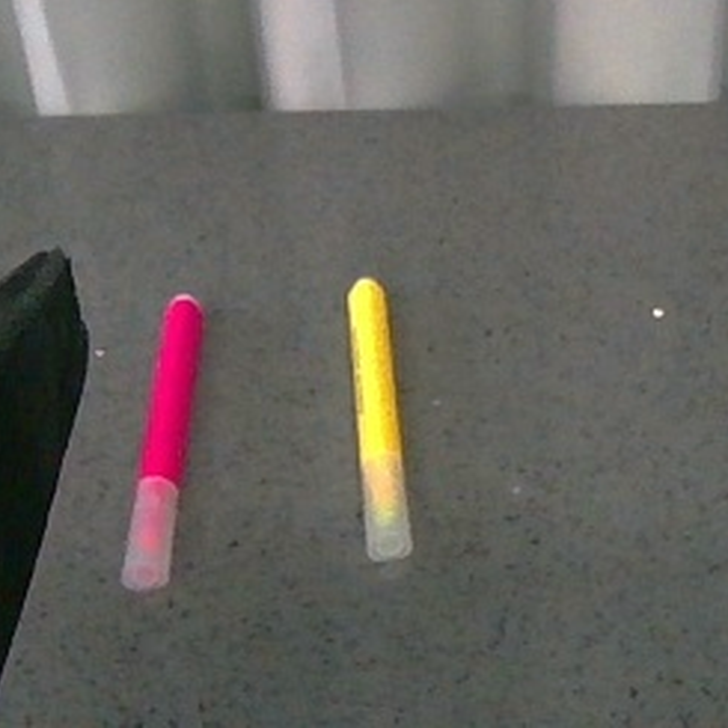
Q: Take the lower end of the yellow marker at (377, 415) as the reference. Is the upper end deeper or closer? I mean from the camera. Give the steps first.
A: Ends: upper (364, 280); lower (391, 560)
Axis, lower to upper (right, down, forward): [-0.07, -0.74, 0.67]
Result: Deeper.
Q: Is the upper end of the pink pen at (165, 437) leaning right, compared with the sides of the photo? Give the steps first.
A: Ends: upper (188, 295); lower (141, 590)
Result: Yes.
